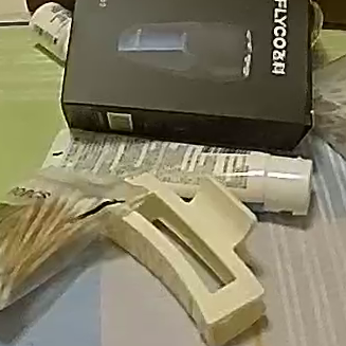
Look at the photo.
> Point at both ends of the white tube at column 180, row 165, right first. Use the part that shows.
column 312, row 185 and column 46, row 146
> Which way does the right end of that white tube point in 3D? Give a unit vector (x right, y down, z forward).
x=0.93, y=0.14, z=-0.34
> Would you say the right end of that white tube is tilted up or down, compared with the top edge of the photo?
Down.
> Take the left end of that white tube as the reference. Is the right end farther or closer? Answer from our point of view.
Closer.
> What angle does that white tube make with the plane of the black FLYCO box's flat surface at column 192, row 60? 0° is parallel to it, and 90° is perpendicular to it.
17 degrees.
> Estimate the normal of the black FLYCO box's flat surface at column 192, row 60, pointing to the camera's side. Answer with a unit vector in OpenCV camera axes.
x=-0.01, y=-0.25, z=-0.97
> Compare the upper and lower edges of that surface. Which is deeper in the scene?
The upper edge.
